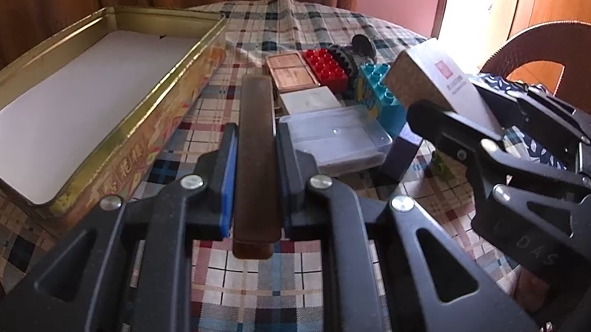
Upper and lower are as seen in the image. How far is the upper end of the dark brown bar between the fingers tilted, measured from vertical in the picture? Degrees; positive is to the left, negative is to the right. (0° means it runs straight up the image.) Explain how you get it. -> Ends: upper x=254, y=75; lower x=259, y=259
Result: 1
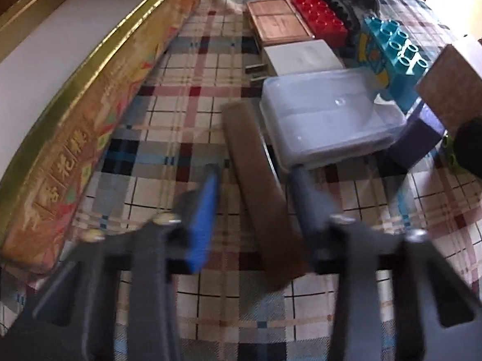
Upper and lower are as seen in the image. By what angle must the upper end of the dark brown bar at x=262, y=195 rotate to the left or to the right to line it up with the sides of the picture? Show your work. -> Ends: upper x=233, y=102; lower x=291, y=285
Result: turn it 17 degrees right
